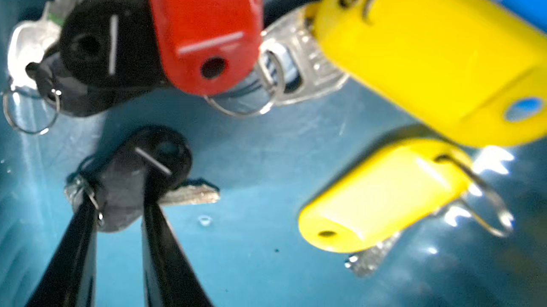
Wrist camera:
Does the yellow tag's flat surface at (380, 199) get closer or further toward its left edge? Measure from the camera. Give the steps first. Normal (right, down, forward): (0.13, 0.70, -0.70)
Result: Closer
